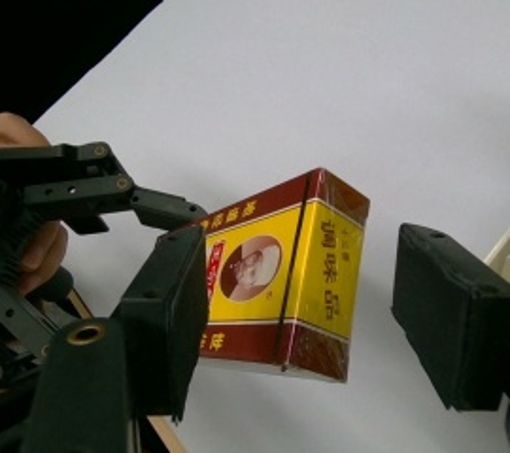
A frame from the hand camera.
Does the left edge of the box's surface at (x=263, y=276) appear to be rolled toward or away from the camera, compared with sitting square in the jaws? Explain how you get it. Normal (right, down, forward): x=-0.76, y=-0.37, z=-0.54
Line between the fingertips: x=1.00, y=0.01, z=-0.02
Result: away from the camera
